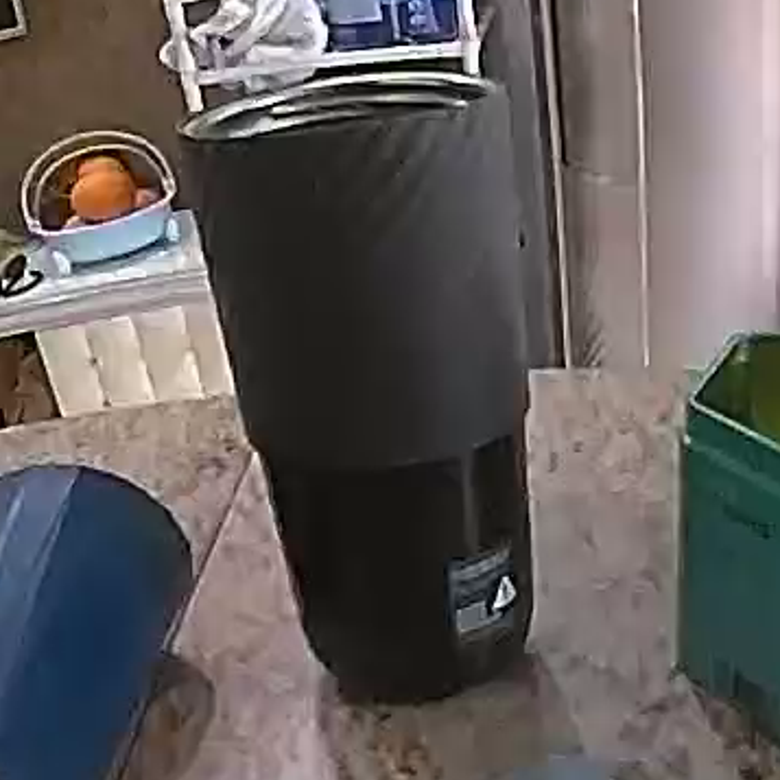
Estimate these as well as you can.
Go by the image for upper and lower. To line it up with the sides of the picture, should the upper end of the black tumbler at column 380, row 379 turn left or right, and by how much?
turn it right by 10°
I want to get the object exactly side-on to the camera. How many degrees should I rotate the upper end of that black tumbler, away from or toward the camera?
turn it away from the camera by 27°
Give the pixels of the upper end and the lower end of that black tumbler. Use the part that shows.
column 323, row 65 and column 433, row 702
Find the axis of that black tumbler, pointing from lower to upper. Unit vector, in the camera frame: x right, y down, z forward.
(-0.14, -0.89, -0.44)
